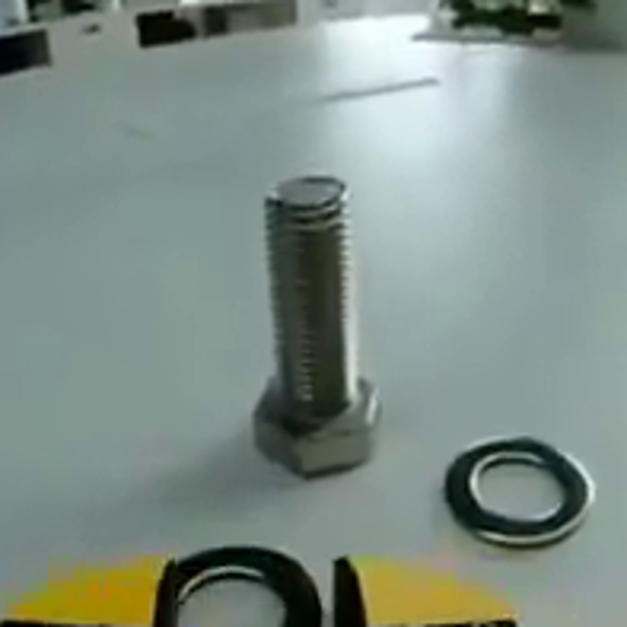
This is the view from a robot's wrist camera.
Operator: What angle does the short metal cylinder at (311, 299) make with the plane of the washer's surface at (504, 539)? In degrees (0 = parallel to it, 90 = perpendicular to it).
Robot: 87 degrees.
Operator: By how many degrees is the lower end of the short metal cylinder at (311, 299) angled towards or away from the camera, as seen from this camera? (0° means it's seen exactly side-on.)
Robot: Away from the camera by 28 degrees.
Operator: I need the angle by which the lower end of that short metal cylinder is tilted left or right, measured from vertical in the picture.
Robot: Right by 5 degrees.
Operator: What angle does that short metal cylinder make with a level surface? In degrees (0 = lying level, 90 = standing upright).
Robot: 88 degrees.
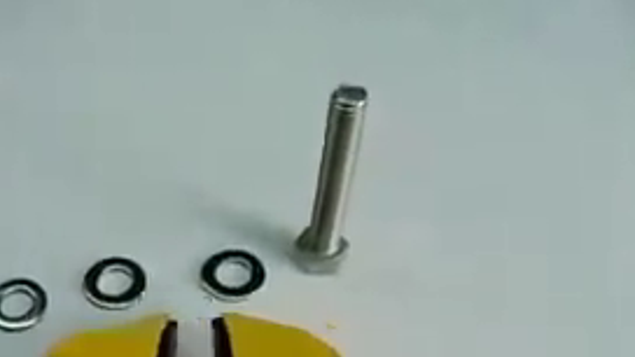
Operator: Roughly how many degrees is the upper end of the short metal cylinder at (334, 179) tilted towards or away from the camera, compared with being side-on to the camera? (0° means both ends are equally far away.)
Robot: Towards the camera by 42 degrees.
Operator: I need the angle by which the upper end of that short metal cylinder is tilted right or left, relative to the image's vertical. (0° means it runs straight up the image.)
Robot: Right by 11 degrees.
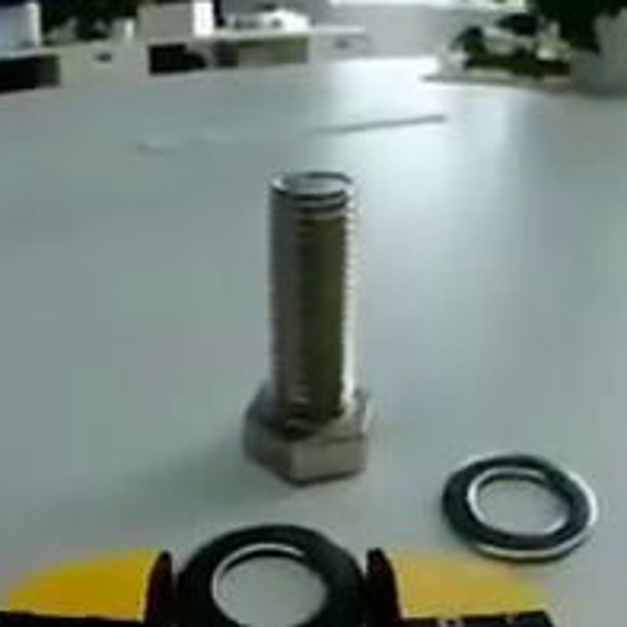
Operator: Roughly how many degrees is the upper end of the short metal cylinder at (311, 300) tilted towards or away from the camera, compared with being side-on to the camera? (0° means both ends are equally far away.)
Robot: Towards the camera by 24 degrees.
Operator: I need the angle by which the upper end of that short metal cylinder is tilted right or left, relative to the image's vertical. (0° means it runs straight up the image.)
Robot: Left by 1 degree.
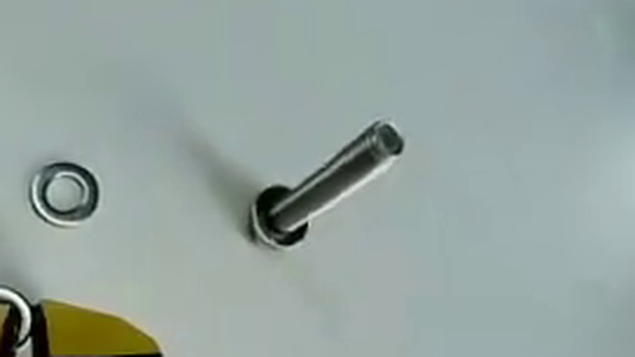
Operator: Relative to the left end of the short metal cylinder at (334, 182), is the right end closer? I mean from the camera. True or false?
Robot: True.
